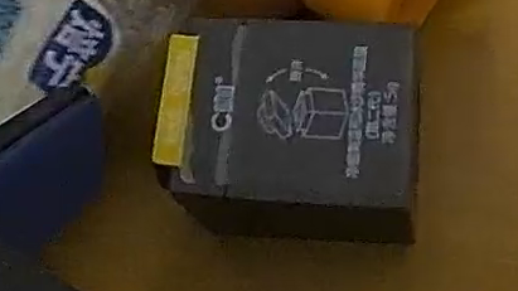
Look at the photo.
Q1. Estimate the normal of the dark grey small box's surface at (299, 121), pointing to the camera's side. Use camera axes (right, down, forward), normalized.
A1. x=-0.16, y=-0.24, z=-0.96

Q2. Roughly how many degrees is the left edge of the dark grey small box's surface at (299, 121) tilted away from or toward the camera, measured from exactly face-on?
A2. away by 7 degrees

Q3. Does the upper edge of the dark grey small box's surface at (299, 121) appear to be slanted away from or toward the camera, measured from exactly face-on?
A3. away

